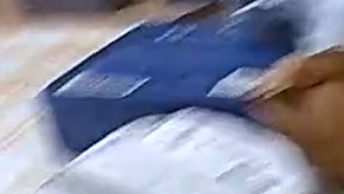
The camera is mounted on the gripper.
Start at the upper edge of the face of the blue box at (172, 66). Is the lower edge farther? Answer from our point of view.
no
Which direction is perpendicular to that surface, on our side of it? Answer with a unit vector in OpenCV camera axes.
(-0.06, -0.94, -0.34)
